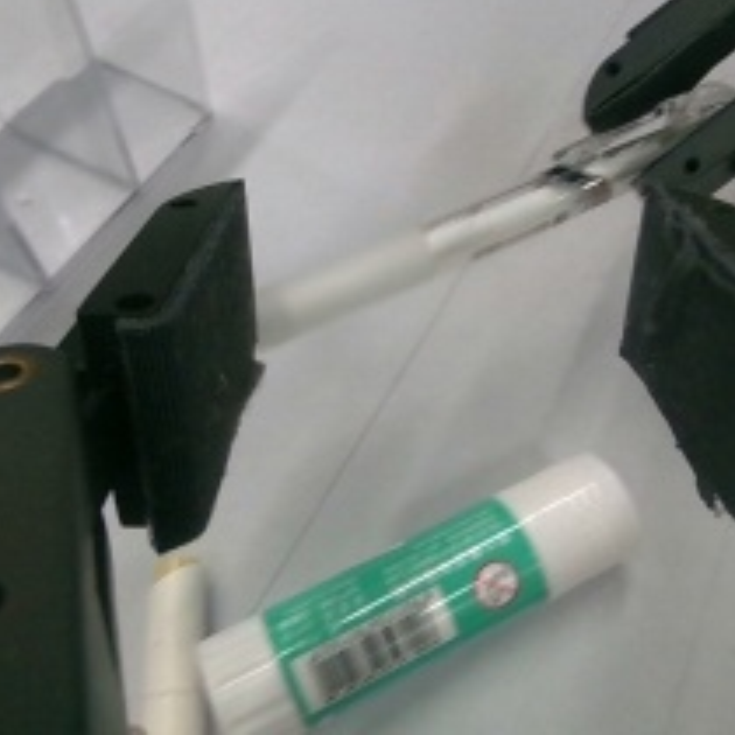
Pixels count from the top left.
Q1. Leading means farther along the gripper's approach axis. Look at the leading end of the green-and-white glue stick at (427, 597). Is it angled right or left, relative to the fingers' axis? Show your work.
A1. Ends: right (631, 498); left (210, 702)
Axis, left to right (right, down, forward): x=0.91, y=-0.36, z=0.20
Fingers: x=0.03, y=-0.37, z=0.93
Result: Right

